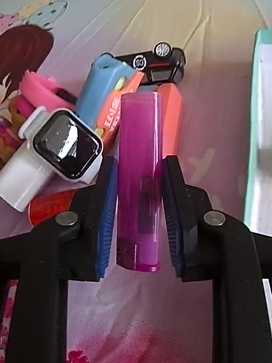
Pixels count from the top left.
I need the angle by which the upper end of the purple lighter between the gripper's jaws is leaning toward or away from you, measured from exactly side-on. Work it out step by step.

Ends: upper x=141, y=91; lower x=135, y=271
Axis, lower to upper (right, down, forward): (0.03, -1.00, 0.01)
Result: 0 degrees

